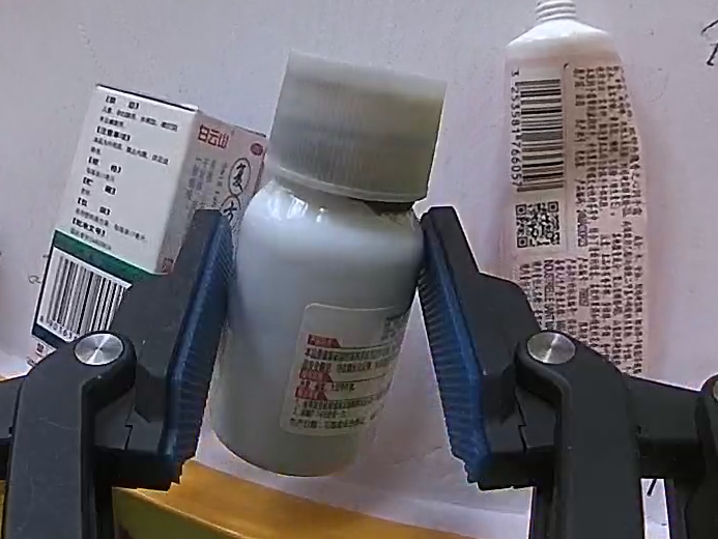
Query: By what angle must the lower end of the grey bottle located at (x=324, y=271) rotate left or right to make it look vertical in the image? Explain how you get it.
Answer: Ends: lower (x=277, y=473); upper (x=369, y=66)
Result: turn it right by 13°
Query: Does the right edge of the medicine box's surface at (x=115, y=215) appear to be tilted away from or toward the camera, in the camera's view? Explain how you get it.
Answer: Normal (right, down, forward): [-0.35, 0.01, -0.94]
Result: toward
